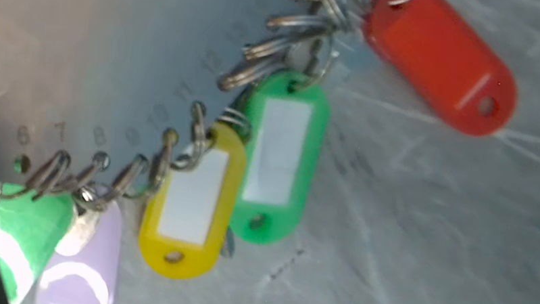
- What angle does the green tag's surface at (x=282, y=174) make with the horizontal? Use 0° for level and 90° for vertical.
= 6 degrees
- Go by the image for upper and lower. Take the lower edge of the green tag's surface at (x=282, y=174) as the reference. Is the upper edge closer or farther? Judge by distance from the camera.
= closer
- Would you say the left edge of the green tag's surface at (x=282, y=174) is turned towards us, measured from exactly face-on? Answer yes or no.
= yes
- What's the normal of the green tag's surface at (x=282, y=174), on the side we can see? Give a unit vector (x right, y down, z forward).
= x=0.55, y=0.44, z=-0.71
